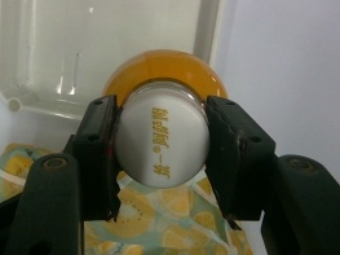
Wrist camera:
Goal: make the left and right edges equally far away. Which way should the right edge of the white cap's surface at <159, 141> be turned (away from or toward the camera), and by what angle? Turn it 1 degree toward the camera
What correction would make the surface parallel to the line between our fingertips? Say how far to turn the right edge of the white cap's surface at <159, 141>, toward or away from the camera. Turn it 4 degrees away from the camera
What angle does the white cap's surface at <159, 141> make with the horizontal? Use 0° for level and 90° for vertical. 3 degrees
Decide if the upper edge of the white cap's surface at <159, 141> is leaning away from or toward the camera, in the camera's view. Toward
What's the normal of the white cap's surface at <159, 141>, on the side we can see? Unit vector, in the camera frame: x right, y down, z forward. (0.05, 0.25, -0.97)
